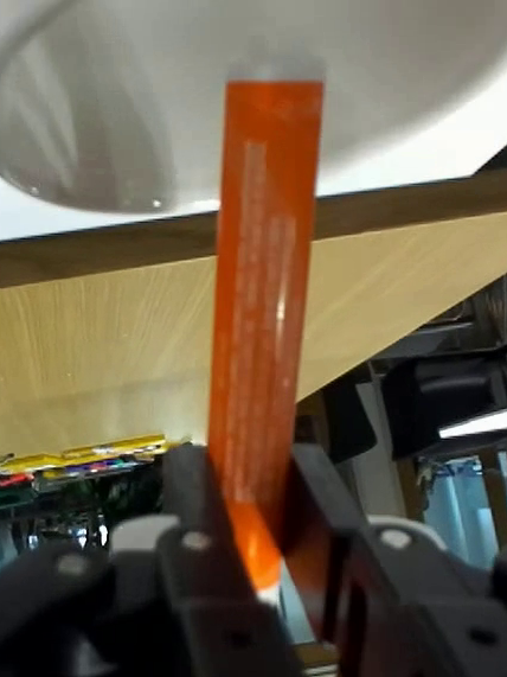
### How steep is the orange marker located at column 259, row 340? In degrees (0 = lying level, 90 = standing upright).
58 degrees

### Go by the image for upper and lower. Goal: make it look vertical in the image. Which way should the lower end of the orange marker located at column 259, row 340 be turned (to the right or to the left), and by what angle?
Turn it to the right by 3 degrees

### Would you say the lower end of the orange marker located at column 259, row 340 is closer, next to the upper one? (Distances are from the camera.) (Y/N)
N

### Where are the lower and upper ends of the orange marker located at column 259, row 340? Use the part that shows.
column 244, row 589 and column 275, row 78

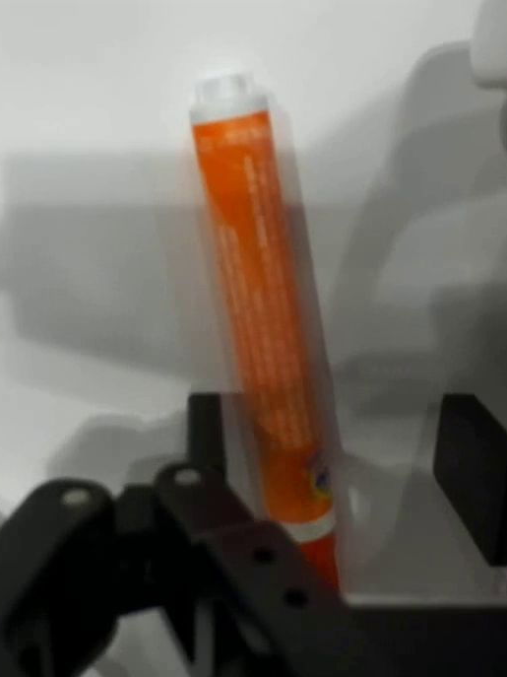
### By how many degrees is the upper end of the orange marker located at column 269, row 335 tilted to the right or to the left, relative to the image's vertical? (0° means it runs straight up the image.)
To the left by 10 degrees

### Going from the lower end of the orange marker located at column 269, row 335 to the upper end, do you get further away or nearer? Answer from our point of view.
Nearer

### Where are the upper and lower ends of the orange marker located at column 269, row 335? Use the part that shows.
column 221, row 76 and column 316, row 591

